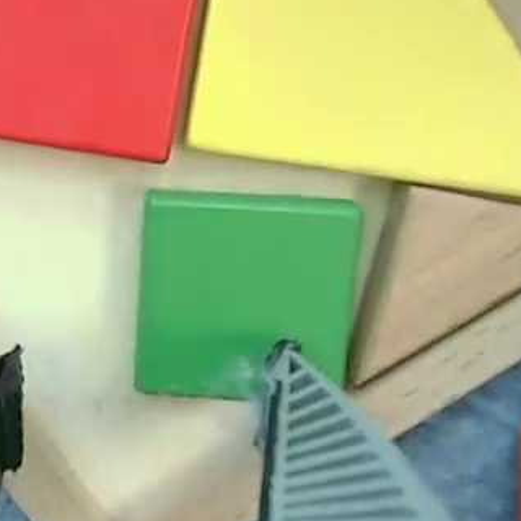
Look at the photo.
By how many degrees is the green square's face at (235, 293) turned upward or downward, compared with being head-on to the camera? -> Downward by 15°
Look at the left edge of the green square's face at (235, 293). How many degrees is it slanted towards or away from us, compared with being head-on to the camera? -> Towards us by 8°
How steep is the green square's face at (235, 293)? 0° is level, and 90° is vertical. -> 5°
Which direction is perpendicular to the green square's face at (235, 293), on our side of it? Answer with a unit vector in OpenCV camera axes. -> x=0.16, y=0.21, z=-0.96
